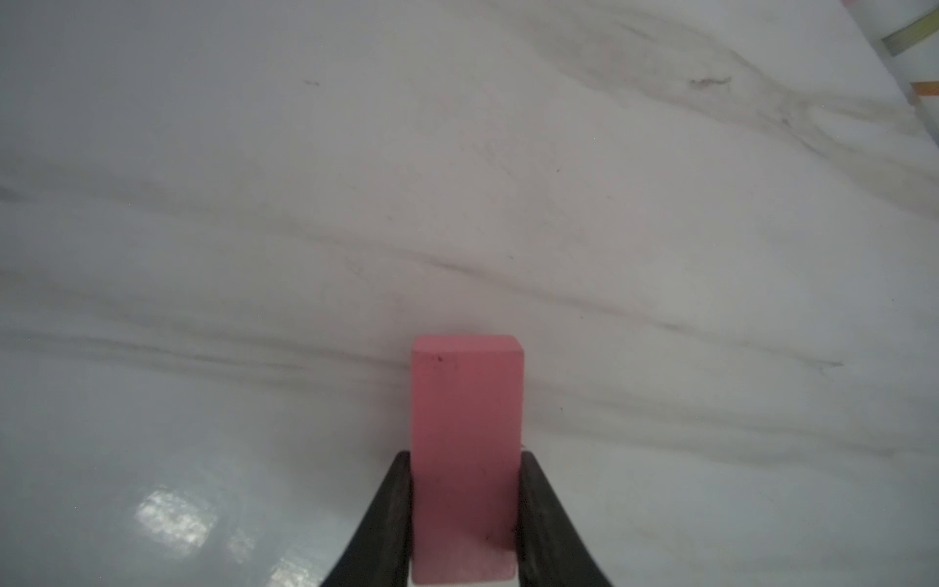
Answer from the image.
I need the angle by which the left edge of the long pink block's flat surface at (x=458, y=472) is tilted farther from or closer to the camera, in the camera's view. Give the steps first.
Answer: Normal (right, down, forward): [0.12, 0.08, -0.99]
Result: Closer by 6°.
